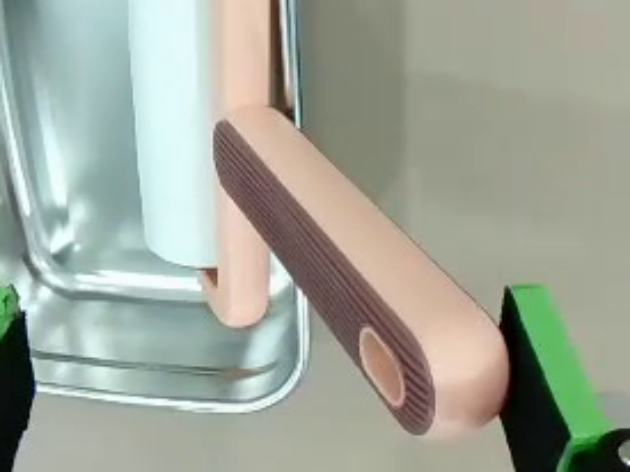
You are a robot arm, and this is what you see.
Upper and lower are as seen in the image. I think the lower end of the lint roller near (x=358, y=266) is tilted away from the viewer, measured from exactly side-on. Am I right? No
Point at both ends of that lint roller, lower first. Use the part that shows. (x=494, y=417) and (x=224, y=114)
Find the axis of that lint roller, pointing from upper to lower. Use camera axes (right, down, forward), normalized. (0.37, 0.44, -0.82)
